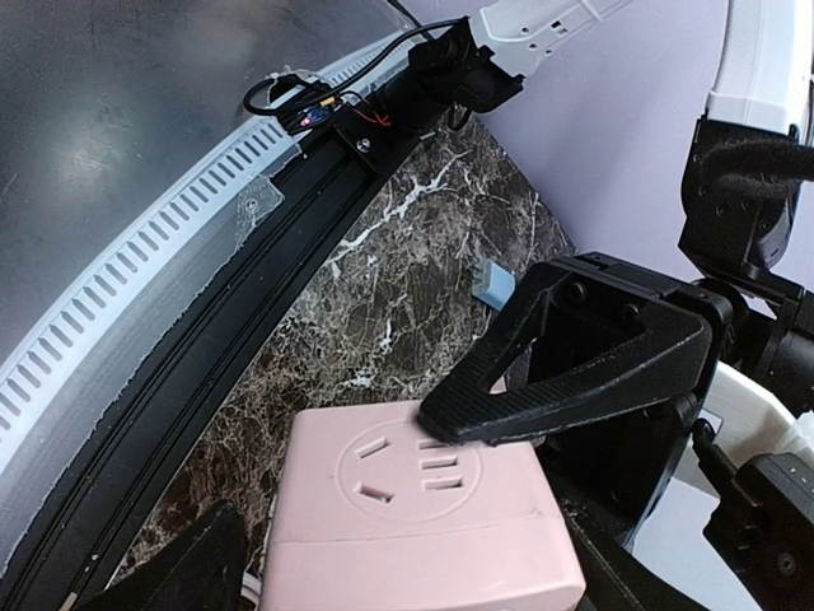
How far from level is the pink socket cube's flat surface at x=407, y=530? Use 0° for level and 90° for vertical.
60°

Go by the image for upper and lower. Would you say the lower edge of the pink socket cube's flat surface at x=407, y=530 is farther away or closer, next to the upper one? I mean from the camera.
Closer

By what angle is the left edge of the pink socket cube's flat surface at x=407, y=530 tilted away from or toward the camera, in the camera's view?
Away by 5°

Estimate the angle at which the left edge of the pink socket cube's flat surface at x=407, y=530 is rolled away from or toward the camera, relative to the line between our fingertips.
Away by 5°

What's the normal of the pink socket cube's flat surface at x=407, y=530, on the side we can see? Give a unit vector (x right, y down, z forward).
[-0.08, -0.88, -0.47]

